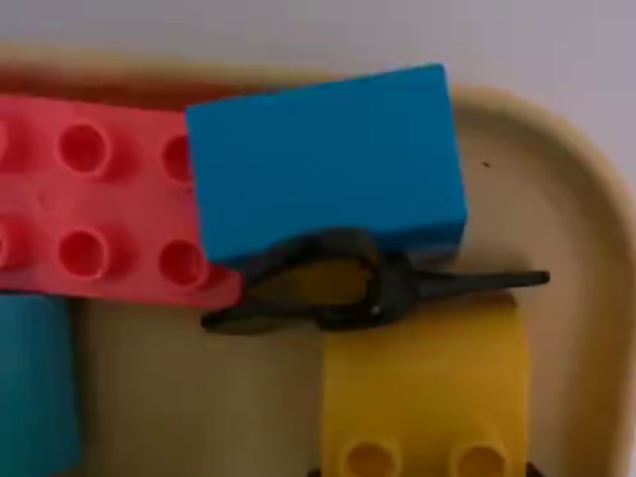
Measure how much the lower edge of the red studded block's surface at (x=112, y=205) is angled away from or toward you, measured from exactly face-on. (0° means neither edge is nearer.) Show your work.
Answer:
Normal (right, down, forward): (-0.22, -0.04, -0.97)
Result: toward me by 5°
